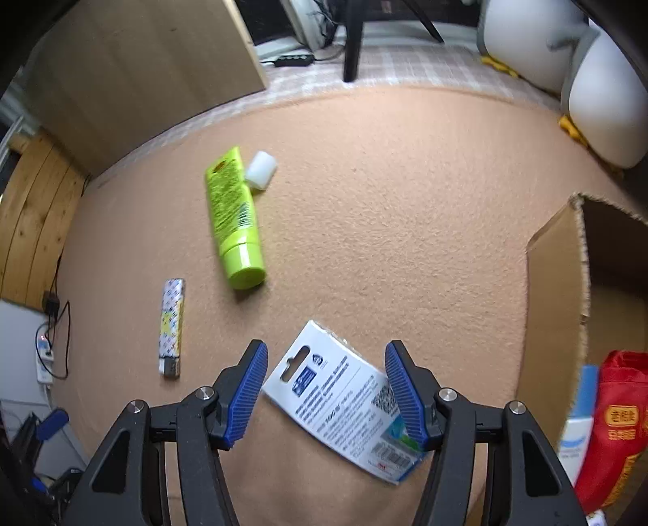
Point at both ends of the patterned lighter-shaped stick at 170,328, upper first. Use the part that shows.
175,277 and 169,378
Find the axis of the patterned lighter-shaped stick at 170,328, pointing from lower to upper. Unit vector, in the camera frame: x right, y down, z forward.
(0.00, -0.95, 0.32)
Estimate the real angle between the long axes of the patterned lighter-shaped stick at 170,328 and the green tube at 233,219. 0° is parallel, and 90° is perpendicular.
26 deg.
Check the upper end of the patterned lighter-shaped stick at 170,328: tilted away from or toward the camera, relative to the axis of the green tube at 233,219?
Toward.
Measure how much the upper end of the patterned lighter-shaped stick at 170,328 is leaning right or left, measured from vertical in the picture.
3 deg right.
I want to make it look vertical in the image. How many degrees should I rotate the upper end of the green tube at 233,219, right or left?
Turn it 11 deg right.
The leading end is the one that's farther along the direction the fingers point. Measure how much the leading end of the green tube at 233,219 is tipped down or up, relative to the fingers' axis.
46 deg up.
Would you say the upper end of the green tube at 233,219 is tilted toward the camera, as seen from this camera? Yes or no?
No.
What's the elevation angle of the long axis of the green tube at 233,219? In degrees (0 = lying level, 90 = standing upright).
7 deg.
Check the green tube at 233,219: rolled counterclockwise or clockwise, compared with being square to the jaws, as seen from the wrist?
Counterclockwise.
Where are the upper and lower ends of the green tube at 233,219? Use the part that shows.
221,149 and 249,290
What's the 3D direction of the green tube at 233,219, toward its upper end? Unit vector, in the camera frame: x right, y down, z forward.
(-0.36, -0.78, 0.51)
